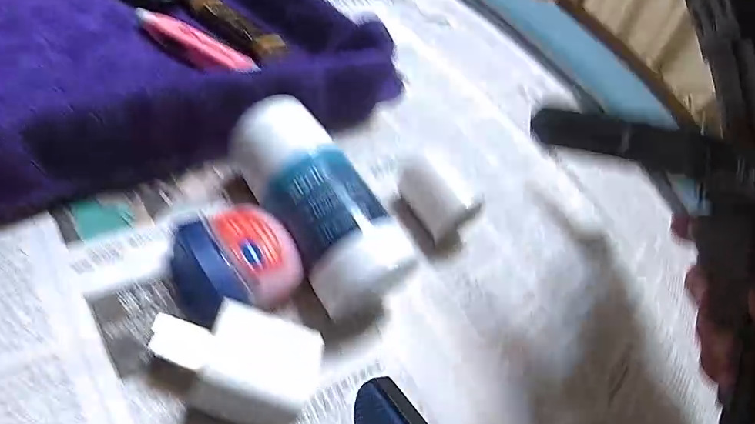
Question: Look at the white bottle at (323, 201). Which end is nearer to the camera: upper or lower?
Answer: The lower end.

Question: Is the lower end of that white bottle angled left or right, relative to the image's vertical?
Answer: Right.

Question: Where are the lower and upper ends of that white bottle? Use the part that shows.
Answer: (385, 300) and (254, 105)

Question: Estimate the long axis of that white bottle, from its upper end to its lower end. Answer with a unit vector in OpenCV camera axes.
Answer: [0.55, 0.77, -0.33]

